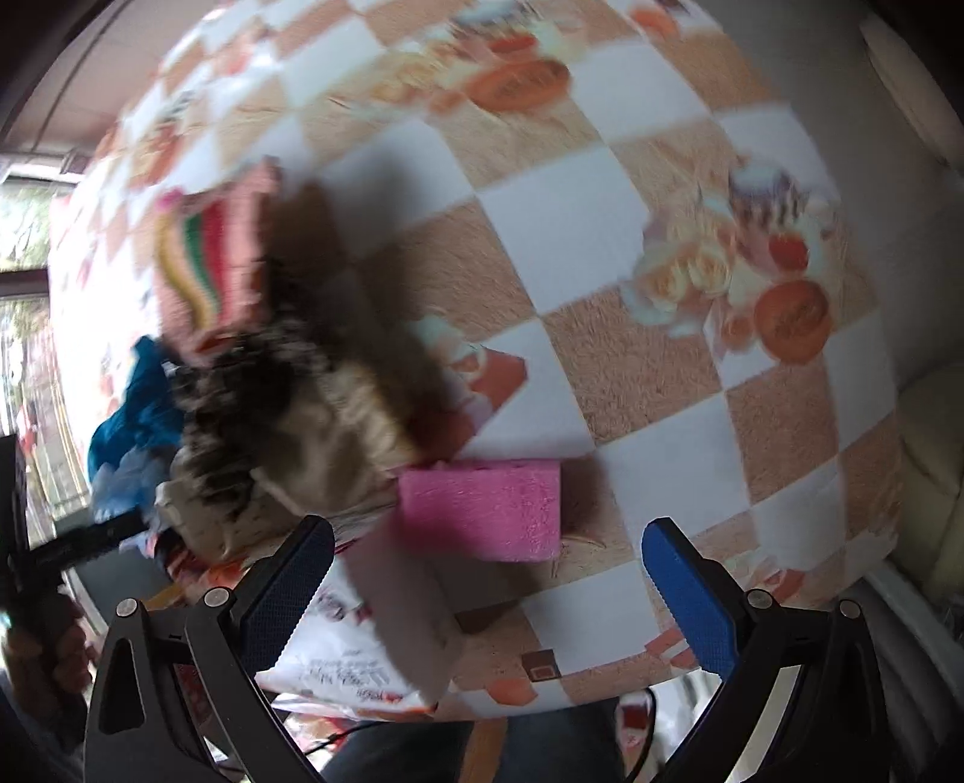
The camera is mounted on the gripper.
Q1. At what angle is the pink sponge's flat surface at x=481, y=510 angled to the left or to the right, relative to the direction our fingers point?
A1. Left by 10 degrees

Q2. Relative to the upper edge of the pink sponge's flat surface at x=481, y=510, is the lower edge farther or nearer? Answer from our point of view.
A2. Farther

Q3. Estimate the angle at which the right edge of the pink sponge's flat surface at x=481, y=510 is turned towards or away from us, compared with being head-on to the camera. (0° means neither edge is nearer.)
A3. Towards by 12 degrees

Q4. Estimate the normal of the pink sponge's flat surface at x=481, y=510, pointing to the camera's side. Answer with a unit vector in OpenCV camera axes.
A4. (-0.19, 0.08, -0.98)

